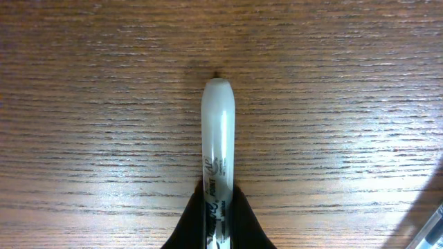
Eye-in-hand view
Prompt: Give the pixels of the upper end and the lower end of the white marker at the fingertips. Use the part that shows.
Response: (217, 78) and (217, 248)

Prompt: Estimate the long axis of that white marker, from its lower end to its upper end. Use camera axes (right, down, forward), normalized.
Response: (0.01, -0.95, -0.30)

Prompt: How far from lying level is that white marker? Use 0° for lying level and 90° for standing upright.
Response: 8°

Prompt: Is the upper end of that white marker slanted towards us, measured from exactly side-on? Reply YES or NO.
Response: YES

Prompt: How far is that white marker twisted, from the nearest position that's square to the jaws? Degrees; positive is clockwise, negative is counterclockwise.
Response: 0

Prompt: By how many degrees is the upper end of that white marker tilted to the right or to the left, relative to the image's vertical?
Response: 0°

